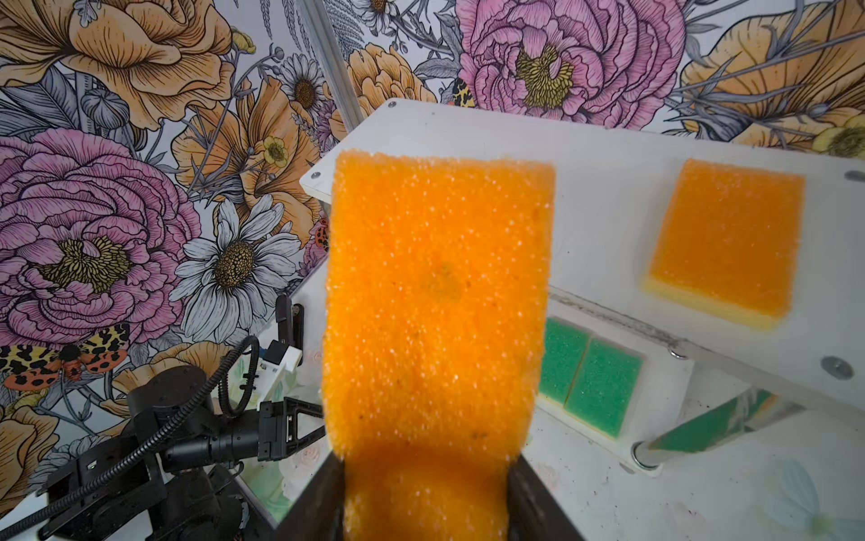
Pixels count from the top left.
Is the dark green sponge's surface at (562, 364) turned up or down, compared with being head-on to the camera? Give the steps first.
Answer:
Normal (right, down, forward): [-0.20, -0.59, -0.78]
Result: Up
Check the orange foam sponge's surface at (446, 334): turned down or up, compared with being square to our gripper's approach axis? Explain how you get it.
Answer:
Normal (right, down, forward): [0.03, -0.08, -1.00]
Fingers: [-0.04, -0.41, 0.91]
Result: Up
